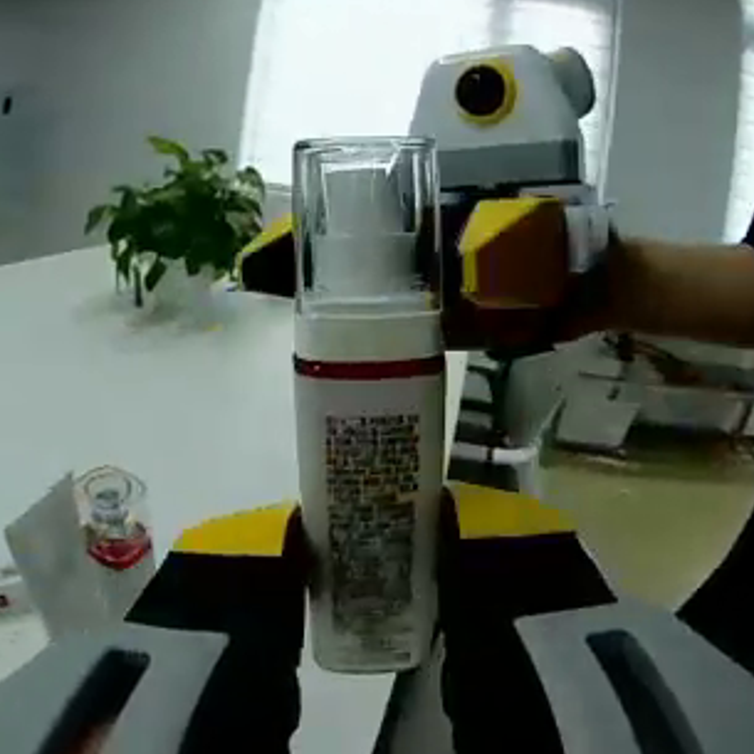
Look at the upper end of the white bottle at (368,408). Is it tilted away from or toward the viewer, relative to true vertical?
Away.

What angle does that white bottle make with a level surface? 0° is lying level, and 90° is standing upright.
76 degrees.

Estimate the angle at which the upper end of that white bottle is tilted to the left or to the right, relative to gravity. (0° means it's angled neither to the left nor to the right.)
Left by 10 degrees.

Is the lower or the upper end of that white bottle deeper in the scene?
Lower.

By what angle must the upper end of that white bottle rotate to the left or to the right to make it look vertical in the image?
Turn it right by 1 degree.

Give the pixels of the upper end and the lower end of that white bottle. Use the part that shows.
(362,140) and (372,671)

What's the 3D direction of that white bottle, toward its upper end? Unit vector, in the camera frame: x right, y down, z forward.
[-0.02, -0.97, -0.22]

